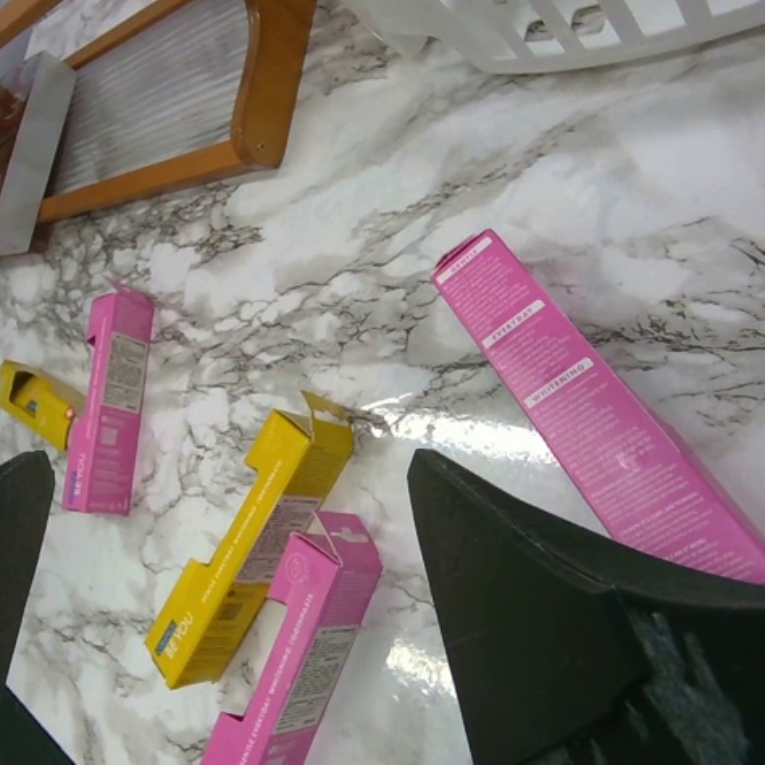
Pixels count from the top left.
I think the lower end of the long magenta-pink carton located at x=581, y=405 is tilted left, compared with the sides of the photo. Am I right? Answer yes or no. no
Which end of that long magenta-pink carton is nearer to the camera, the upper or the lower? lower
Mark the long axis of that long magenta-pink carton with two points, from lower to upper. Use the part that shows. x=737, y=596 and x=453, y=248
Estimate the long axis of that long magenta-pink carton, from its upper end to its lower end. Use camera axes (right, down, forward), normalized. (0.45, 0.75, -0.49)
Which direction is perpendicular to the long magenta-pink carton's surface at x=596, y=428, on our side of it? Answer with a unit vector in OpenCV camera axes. (-0.51, -0.24, -0.83)
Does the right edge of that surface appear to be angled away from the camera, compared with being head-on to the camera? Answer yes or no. no
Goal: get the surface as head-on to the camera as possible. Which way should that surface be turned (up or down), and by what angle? turn it 11° down
